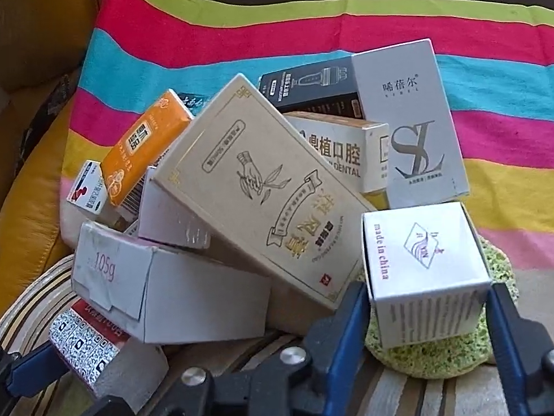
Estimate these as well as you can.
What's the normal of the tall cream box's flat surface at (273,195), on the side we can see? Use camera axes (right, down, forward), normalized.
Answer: [0.37, 0.06, -0.93]
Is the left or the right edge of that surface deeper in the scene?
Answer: right
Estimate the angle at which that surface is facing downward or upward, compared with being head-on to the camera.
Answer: down by 2°
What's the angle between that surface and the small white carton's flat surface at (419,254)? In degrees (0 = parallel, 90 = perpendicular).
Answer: 62°
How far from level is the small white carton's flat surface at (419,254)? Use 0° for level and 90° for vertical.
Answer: 18°
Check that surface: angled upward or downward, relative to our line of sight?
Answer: up
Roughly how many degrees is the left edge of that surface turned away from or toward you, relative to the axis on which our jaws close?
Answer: toward by 2°
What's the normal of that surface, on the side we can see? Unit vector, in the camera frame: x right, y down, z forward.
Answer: [-0.26, -0.71, -0.65]
